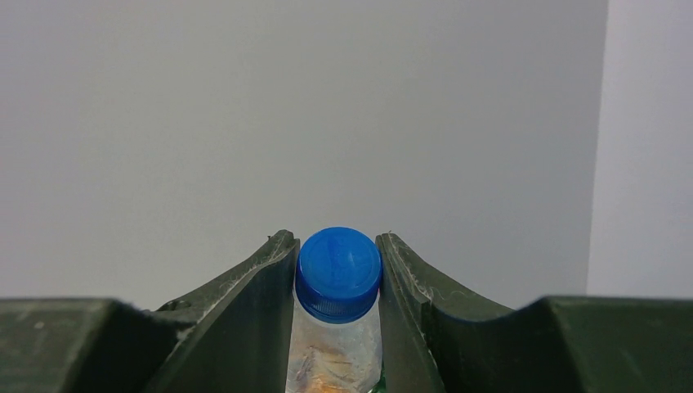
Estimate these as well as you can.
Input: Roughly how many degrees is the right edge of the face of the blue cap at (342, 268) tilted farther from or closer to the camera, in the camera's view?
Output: Farther by 6 degrees.
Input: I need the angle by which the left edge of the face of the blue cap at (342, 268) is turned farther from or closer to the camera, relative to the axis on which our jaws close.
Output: Closer by 5 degrees.
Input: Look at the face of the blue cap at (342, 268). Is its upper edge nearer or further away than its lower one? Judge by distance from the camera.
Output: Further away.
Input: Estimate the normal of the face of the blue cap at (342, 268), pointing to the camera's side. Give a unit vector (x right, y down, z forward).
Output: (0.10, -0.58, -0.81)
